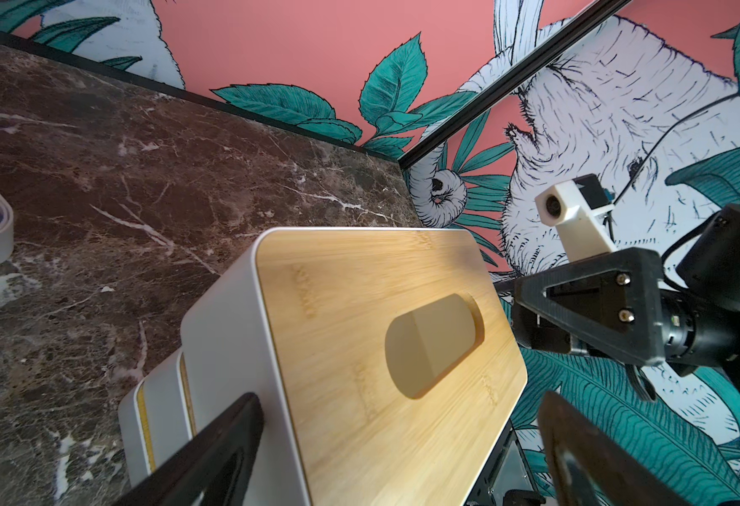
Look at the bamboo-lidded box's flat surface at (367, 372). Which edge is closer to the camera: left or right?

Left.

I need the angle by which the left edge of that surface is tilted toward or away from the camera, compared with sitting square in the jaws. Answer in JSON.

{"direction": "toward", "degrees": 46}

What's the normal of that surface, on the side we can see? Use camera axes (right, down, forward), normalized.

[0.67, -0.39, -0.63]

